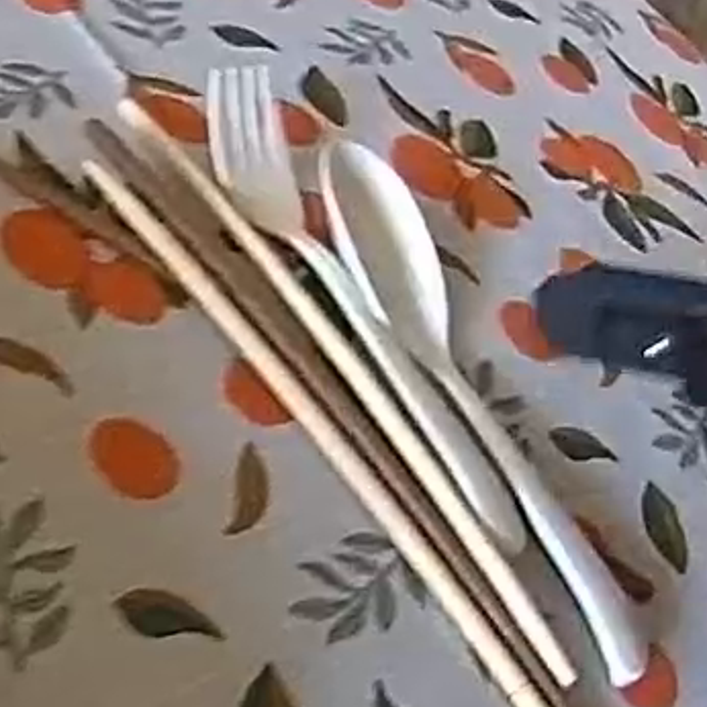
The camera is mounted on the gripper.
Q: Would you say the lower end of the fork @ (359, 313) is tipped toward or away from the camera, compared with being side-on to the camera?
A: Toward
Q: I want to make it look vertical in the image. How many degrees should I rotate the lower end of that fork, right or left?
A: Turn it left by 36°
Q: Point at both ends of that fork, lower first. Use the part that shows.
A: (516, 549) and (187, 89)
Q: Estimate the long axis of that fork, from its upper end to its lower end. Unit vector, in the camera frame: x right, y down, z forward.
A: x=0.52, y=0.72, z=-0.45
